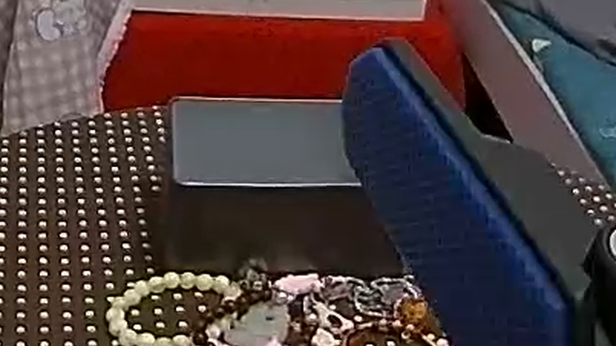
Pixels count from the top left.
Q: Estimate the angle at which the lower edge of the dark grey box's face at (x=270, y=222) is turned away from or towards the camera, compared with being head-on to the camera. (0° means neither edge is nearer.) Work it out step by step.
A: Normal (right, down, forward): x=0.16, y=0.54, z=-0.83
Result: Away by 36°
